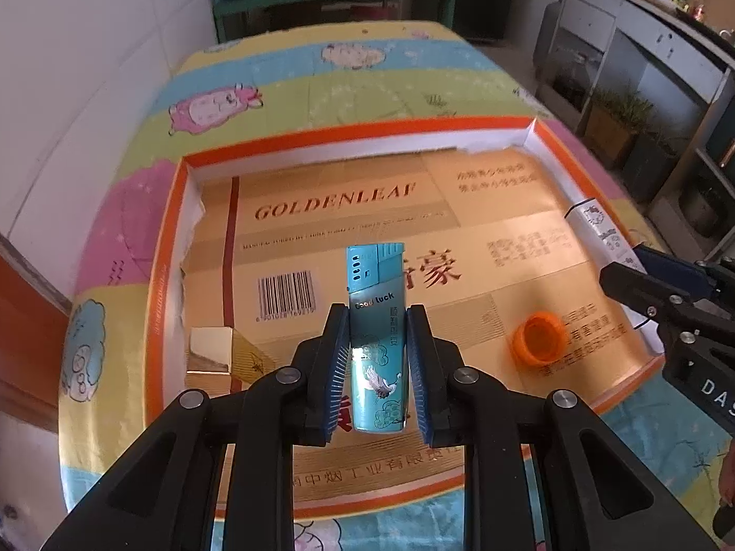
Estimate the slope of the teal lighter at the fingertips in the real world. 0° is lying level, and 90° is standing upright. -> 22 degrees
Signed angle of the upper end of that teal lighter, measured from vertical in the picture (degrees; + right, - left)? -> -3
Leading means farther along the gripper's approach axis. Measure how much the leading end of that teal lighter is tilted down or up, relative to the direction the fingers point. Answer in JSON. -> {"direction": "up", "degrees": 58}
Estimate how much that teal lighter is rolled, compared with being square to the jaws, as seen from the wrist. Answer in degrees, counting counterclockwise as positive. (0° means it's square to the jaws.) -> 3
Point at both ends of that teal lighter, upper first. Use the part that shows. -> (373, 243) and (382, 434)
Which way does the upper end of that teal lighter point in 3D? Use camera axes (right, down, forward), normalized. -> [-0.04, -0.99, 0.16]
